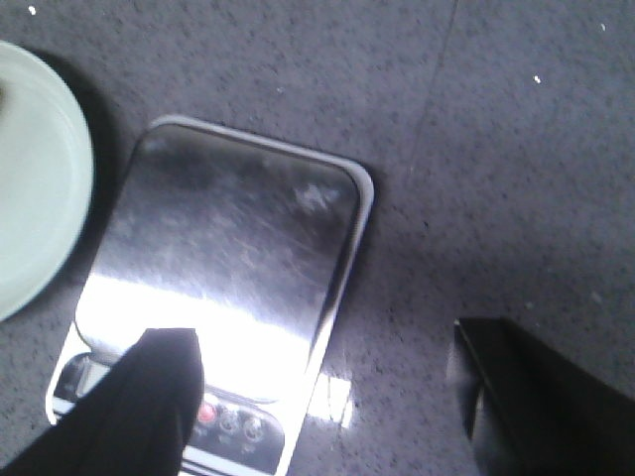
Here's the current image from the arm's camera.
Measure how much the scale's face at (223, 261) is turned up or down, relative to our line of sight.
up by 2°

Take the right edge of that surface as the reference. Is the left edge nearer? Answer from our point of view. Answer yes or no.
no

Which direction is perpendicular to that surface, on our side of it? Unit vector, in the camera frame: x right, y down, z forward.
x=-0.08, y=-0.08, z=-0.99

